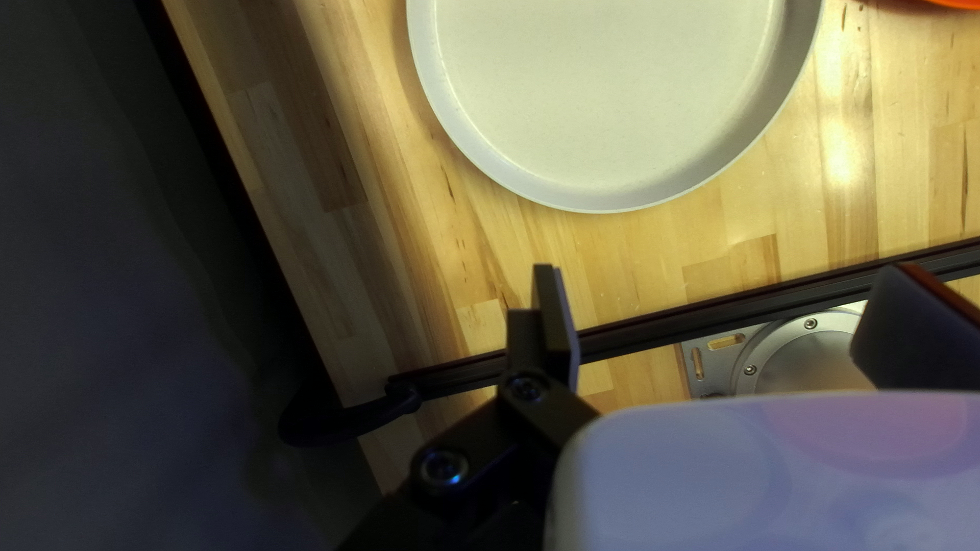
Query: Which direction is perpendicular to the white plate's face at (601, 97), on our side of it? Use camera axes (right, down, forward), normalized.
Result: x=-0.01, y=0.31, z=-0.95
